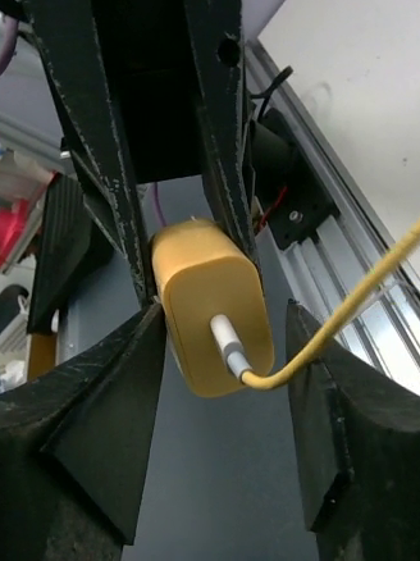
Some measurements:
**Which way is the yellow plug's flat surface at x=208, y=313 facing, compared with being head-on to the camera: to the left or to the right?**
To the right

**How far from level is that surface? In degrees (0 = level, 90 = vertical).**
76 degrees

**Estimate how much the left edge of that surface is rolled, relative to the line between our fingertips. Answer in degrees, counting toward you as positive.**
15

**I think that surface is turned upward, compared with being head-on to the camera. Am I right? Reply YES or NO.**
NO

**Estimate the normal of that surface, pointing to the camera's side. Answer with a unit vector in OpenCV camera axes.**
(0.19, 0.30, -0.94)

